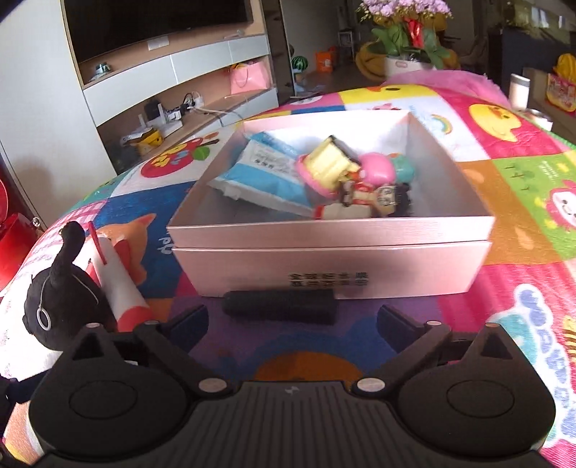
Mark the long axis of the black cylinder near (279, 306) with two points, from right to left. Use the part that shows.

(338, 307) and (221, 303)

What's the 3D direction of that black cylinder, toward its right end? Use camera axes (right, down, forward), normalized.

(0.97, -0.03, -0.22)

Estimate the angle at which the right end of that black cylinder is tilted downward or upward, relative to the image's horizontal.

downward by 2 degrees

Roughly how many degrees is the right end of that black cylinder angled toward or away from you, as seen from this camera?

toward me by 15 degrees

